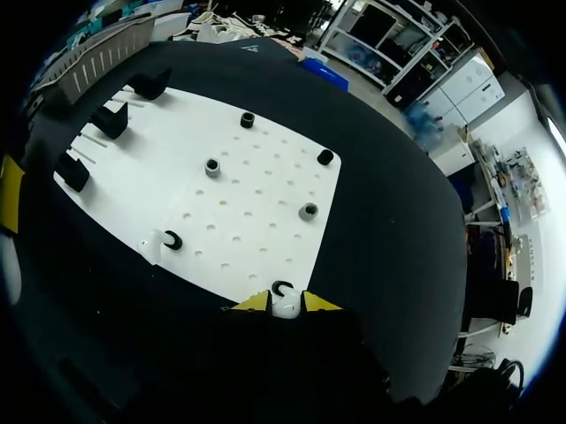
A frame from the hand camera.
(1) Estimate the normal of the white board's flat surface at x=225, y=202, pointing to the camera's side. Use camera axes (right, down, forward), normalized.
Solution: [0.28, -0.31, -0.91]
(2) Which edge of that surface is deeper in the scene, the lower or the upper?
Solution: Upper.
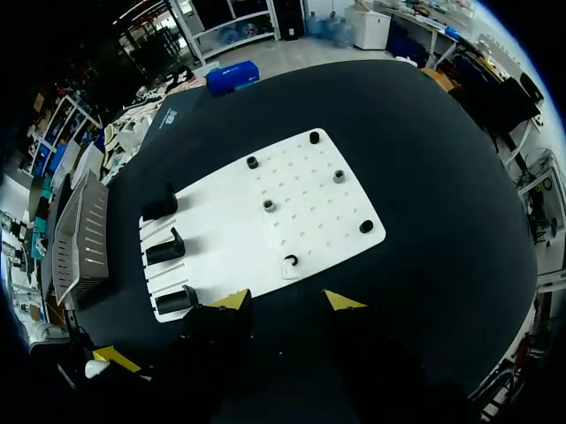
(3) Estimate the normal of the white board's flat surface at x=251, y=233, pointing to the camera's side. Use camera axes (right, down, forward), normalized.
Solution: [-0.15, -0.30, -0.94]
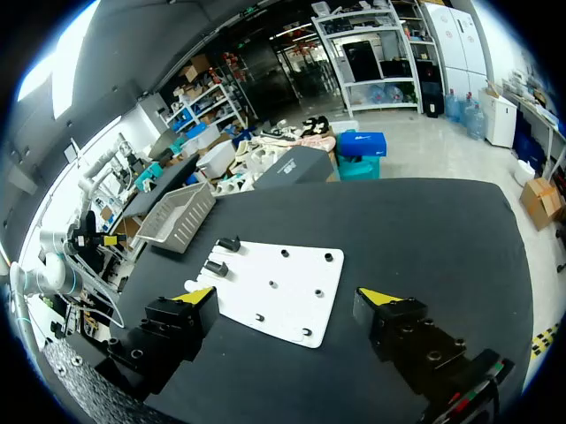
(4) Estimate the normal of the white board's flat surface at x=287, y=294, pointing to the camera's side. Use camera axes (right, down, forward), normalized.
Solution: [-0.40, -0.66, -0.64]
